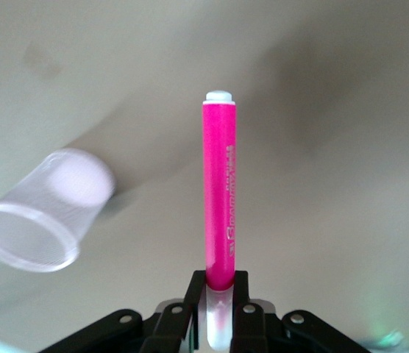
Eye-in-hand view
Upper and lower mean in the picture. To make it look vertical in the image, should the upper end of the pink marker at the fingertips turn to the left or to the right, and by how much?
turn it 1 degree right

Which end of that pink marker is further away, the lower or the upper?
lower

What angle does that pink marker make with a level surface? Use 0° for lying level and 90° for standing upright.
22 degrees

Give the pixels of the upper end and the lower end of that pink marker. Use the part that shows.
<217, 90> and <221, 290>

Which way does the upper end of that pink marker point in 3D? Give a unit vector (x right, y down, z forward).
(-0.03, -0.97, -0.24)

